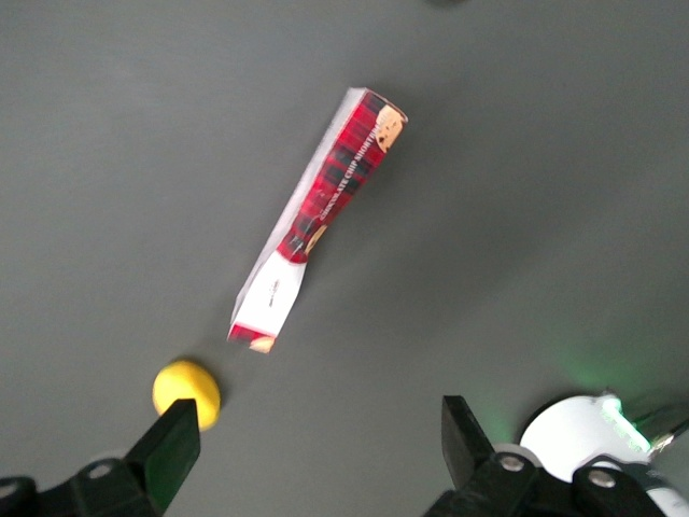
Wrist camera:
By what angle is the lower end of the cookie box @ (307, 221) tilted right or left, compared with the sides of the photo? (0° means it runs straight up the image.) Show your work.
Ends: lower (238, 344); upper (379, 94)
Result: 29° left
